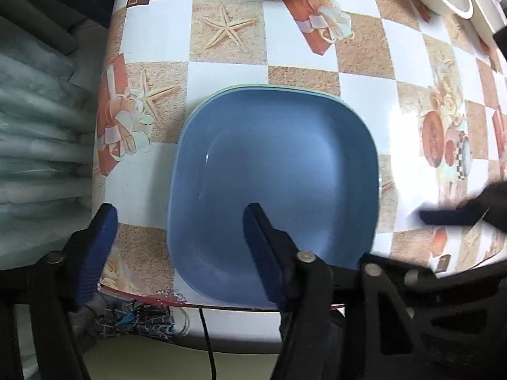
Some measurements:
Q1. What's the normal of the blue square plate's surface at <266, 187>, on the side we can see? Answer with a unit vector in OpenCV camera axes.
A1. [0.09, 0.10, -0.99]

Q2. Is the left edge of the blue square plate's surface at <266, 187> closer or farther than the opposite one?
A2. closer

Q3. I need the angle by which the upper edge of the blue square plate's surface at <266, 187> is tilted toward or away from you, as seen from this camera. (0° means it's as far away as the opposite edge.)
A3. toward me by 5°

